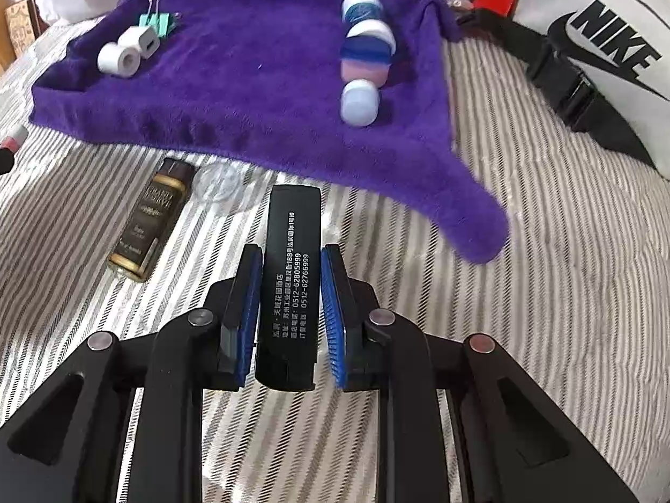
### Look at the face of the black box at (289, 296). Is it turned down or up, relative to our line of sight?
up

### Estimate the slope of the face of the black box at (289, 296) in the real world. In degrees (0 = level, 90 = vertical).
6°

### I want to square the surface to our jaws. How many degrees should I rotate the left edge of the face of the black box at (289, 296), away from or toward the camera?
turn it away from the camera by 1°

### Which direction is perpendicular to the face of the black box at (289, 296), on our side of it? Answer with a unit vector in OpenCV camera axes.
x=0.13, y=-0.31, z=-0.94

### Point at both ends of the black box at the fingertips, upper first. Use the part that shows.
(298, 185) and (280, 390)

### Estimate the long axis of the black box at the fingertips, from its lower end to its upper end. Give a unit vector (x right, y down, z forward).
x=0.03, y=-0.95, z=0.31

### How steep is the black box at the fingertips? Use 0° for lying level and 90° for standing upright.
3°

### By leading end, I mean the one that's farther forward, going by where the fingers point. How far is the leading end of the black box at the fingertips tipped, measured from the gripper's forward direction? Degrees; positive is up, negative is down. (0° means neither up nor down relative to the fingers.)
43

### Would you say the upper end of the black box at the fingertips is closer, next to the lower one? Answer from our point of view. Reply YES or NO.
NO

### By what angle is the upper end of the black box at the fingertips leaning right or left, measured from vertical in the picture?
right by 5°

